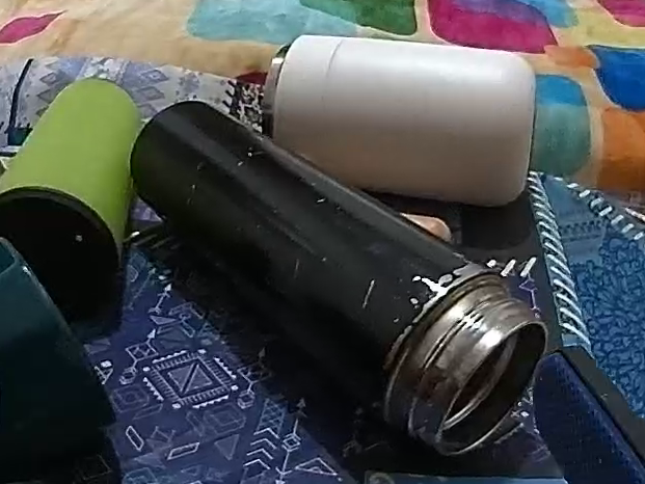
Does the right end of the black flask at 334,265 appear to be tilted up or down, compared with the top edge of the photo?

Down

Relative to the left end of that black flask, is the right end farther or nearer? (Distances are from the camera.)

Nearer

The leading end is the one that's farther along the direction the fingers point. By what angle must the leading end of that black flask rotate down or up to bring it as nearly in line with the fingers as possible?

Turn it 13° down

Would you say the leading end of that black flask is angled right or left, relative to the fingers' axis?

Left

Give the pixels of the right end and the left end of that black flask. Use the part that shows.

520,406 and 148,121

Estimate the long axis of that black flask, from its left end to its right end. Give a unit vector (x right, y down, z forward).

x=0.62, y=0.46, z=-0.64

